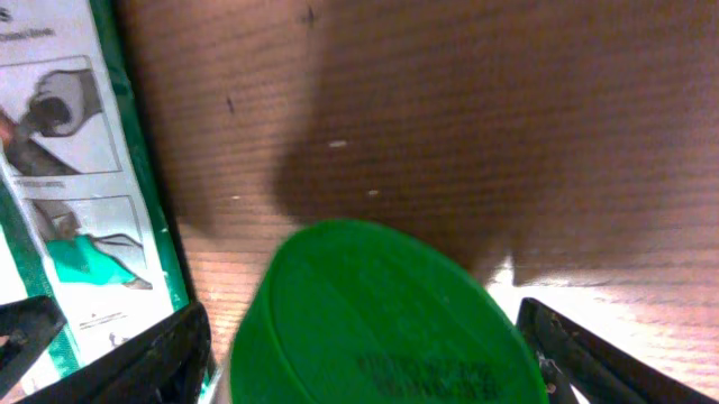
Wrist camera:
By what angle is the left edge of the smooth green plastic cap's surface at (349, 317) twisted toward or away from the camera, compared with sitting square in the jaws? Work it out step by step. Normal (right, down, forward): [0.01, -0.53, -0.85]
Line between the fingertips: [1.00, 0.01, 0.00]
Result: 0 deg
